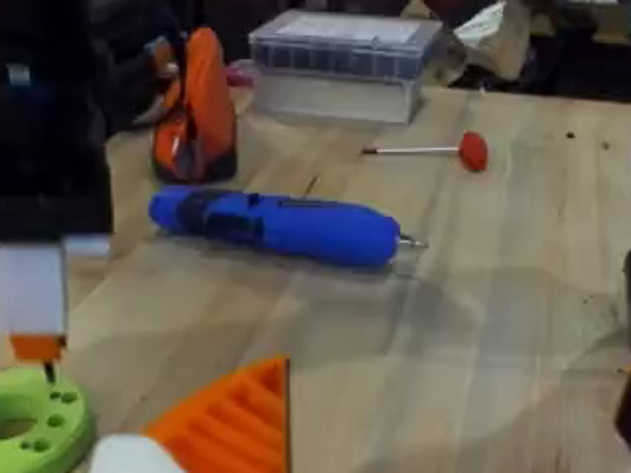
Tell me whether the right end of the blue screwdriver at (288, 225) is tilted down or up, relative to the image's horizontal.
Down
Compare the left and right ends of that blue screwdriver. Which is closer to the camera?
The right end
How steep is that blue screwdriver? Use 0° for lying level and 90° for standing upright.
1°
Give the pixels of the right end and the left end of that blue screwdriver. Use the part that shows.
(424, 247) and (150, 204)
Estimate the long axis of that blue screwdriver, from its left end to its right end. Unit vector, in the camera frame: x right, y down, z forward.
(0.94, 0.15, -0.30)
